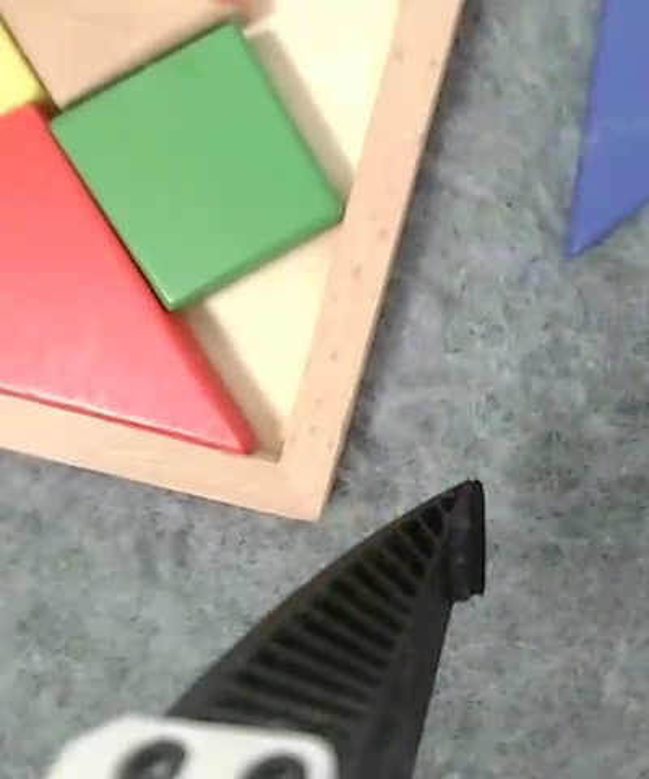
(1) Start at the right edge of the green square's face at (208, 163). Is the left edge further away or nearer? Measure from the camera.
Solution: Further away
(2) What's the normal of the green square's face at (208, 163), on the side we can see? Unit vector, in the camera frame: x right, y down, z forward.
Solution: (-0.13, 0.13, -0.98)
